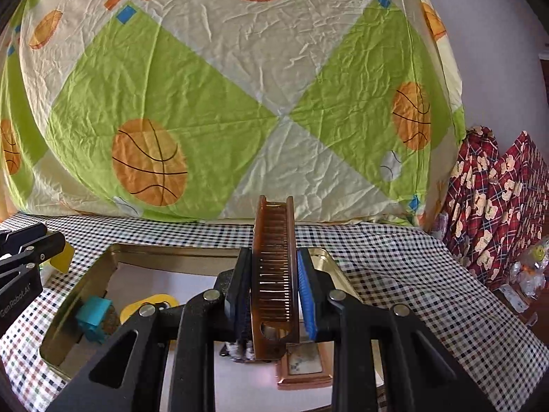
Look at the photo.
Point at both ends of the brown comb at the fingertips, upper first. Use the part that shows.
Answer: 274,195 and 274,359
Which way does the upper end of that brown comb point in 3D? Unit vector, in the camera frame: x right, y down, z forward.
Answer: (0.00, -0.78, 0.63)
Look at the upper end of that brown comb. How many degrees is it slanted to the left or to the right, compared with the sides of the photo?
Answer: 0 deg
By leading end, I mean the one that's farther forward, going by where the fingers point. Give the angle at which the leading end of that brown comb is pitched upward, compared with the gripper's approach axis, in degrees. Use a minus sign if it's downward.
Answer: 34
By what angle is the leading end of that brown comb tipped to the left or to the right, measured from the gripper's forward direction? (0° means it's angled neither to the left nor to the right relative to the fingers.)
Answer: 0 deg
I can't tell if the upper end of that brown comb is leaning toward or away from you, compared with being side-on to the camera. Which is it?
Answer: away
